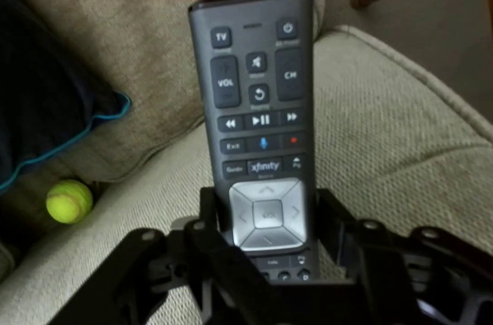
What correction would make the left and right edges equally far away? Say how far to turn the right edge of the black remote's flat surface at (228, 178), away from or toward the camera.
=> Turn it toward the camera by 1 degree
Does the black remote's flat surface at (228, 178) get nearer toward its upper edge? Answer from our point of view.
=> Yes
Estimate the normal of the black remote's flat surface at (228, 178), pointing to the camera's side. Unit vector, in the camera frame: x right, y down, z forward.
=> (0.06, 0.28, -0.96)
